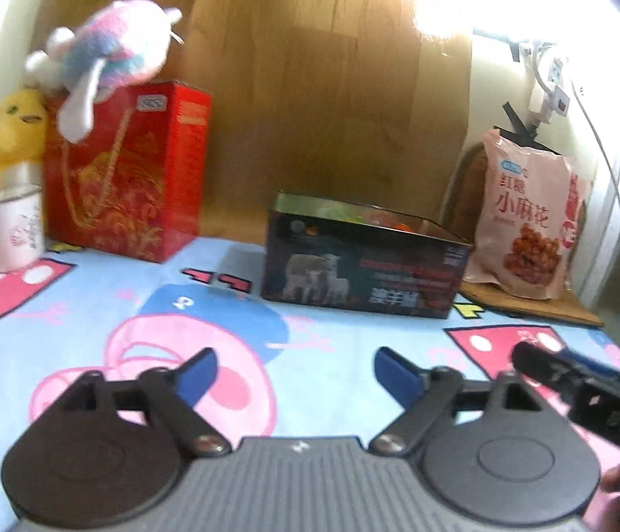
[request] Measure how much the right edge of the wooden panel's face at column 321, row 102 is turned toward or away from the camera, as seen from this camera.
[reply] away by 2 degrees
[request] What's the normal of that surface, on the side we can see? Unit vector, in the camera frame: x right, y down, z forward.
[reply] x=0.00, y=0.43, z=-0.90
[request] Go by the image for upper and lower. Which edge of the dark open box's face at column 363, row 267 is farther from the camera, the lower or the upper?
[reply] lower
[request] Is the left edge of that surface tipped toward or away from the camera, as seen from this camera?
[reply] toward
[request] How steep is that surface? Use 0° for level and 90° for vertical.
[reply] 87 degrees
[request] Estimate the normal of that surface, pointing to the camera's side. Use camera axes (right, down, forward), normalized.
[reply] x=0.07, y=0.37, z=-0.93
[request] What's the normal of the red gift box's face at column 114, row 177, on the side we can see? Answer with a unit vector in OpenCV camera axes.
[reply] x=-0.06, y=0.38, z=-0.92
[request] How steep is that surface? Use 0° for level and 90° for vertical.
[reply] 89 degrees
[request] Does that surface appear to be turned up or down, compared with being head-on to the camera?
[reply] down
